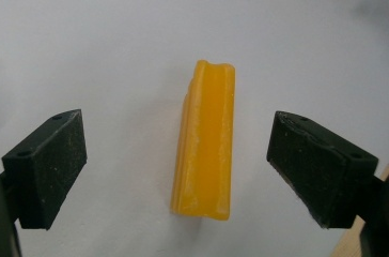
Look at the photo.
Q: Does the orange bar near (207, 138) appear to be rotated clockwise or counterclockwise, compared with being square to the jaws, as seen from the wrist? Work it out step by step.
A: Ends: upper (214, 60); lower (201, 217)
Axis, lower to upper (right, down, forward): (0.10, -0.93, 0.35)
Fingers: (-0.13, -0.30, 0.94)
Result: CW
